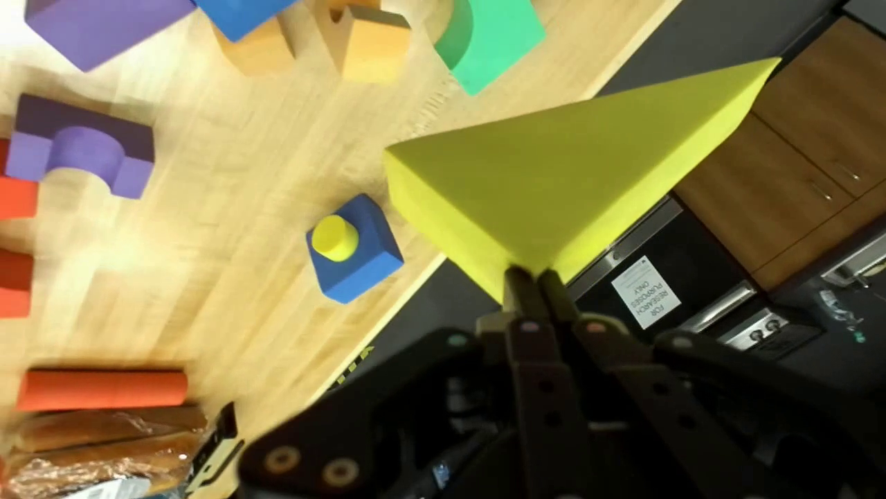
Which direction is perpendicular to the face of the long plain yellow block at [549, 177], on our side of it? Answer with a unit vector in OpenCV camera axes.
[0.01, -0.68, -0.73]

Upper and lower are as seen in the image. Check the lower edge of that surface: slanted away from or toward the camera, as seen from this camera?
Toward

